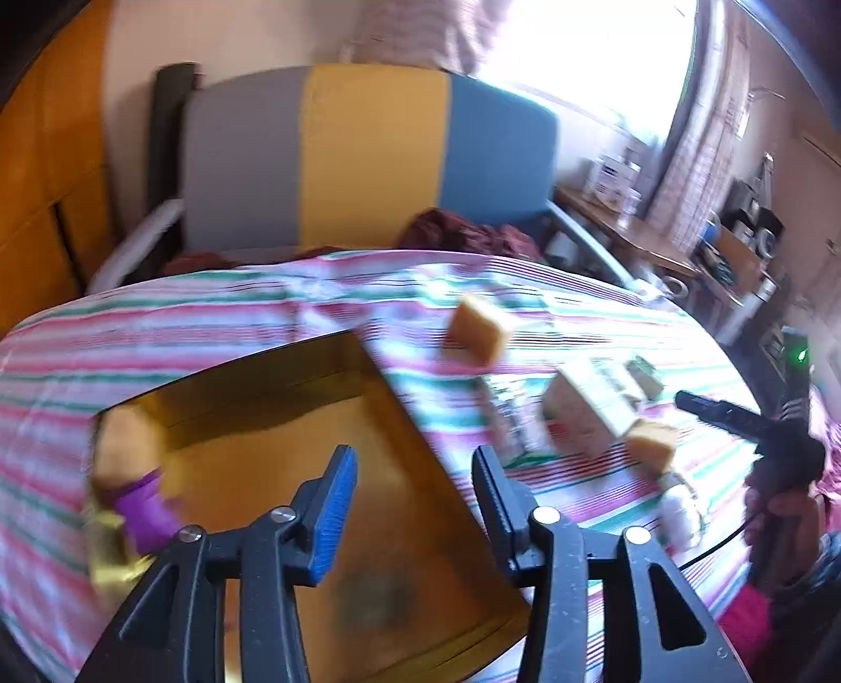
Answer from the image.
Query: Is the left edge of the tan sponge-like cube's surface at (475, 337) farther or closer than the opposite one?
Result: Farther
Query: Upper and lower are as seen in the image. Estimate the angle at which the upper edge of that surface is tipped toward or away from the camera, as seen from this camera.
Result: Toward by 19°
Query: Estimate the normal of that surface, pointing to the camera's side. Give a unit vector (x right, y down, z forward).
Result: x=-0.61, y=0.30, z=-0.73
